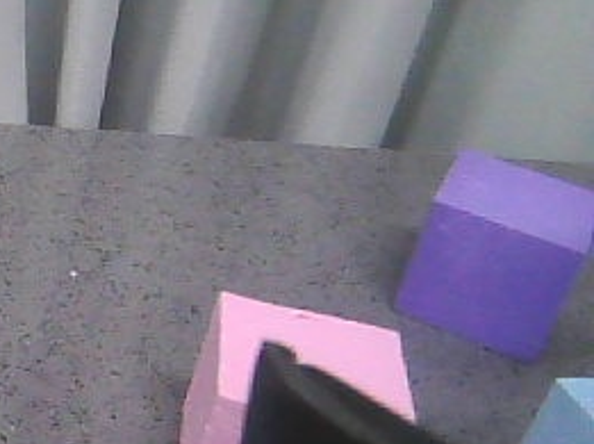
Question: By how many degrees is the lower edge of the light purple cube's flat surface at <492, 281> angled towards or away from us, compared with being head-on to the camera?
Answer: 28 degrees away from us

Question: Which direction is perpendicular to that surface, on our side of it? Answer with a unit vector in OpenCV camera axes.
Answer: [-0.31, 0.43, -0.85]

